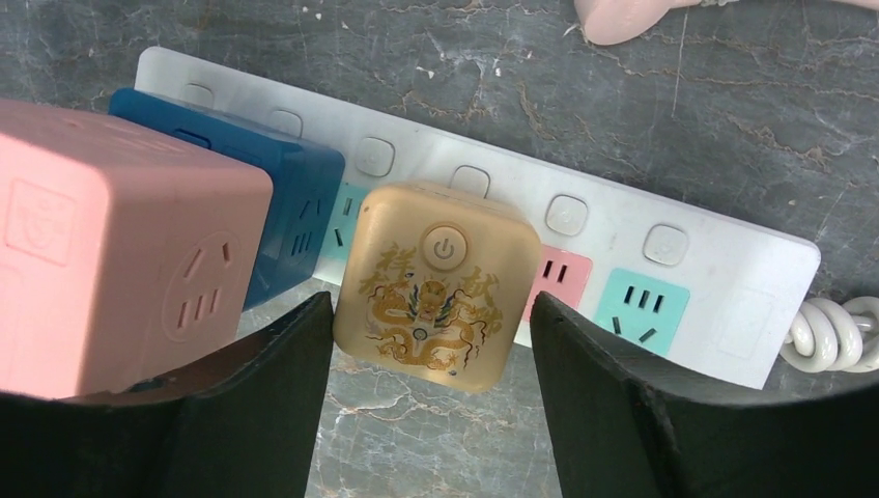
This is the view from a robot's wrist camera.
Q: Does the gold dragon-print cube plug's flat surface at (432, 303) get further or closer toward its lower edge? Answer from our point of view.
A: further
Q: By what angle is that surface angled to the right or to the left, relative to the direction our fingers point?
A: to the left by 6°
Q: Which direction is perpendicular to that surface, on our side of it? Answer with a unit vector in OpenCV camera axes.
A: (-0.07, 0.16, -0.98)
